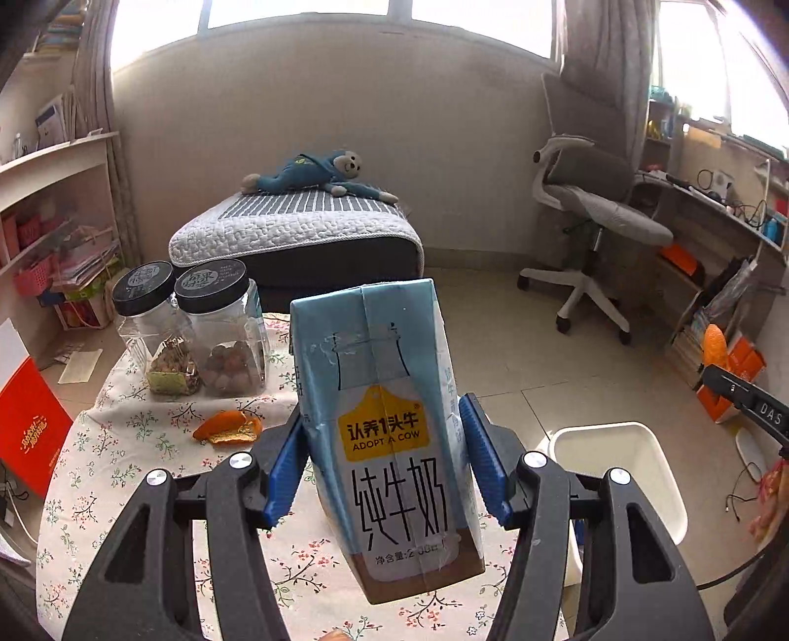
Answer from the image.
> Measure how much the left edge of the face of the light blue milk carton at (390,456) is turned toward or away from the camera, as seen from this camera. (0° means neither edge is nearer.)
toward by 5 degrees
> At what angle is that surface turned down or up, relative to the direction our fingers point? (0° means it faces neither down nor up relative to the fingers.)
up by 28 degrees
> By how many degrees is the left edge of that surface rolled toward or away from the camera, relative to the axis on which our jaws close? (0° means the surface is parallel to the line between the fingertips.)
toward by 4 degrees
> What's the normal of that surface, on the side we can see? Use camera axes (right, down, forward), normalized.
x=0.10, y=-0.24, z=-0.97
